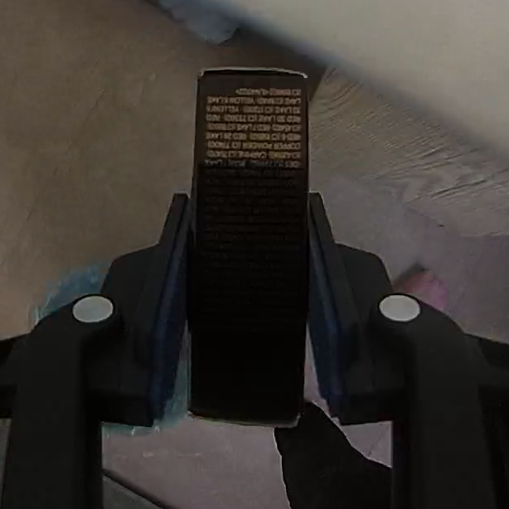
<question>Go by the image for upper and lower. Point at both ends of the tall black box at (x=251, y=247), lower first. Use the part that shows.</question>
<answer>(x=244, y=425) and (x=257, y=68)</answer>
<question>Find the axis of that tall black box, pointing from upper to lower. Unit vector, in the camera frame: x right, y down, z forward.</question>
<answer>(-0.04, 1.00, 0.03)</answer>
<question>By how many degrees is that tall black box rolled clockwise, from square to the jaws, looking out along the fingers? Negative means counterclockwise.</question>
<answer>2</answer>
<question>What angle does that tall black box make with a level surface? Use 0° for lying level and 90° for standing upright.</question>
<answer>1 deg.</answer>
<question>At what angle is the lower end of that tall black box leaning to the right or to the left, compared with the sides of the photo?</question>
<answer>2 deg left.</answer>
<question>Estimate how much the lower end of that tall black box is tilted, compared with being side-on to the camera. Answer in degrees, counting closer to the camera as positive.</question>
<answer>-1</answer>
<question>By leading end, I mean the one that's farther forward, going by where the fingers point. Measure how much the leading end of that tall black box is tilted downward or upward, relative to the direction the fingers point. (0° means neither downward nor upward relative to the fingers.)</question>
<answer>59 deg up.</answer>
